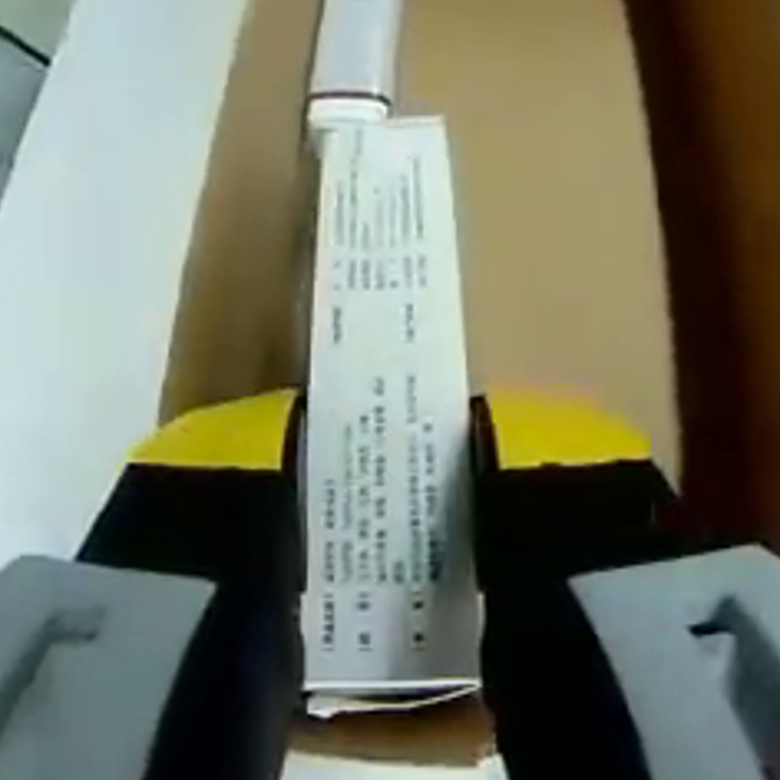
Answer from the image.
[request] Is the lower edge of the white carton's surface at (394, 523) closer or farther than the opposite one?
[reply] Closer.
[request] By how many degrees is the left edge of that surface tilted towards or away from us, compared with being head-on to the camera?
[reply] 4° away.
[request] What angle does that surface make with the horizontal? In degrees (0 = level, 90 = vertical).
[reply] 14°.
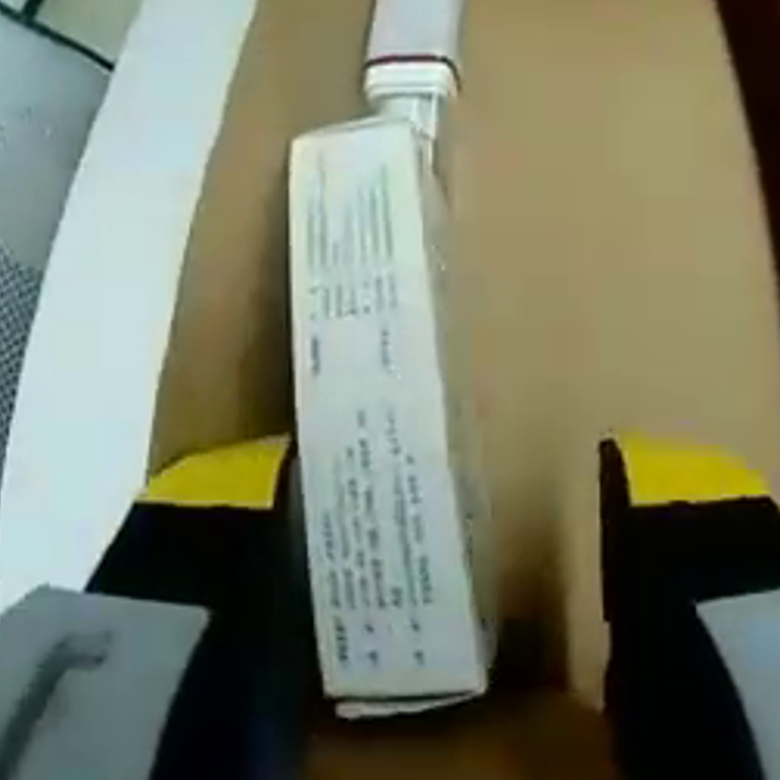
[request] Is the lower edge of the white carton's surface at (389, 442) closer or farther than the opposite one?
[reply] Closer.
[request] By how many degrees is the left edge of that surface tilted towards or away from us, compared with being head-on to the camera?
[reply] 10° away.
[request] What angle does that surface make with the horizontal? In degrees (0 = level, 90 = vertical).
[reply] 5°.
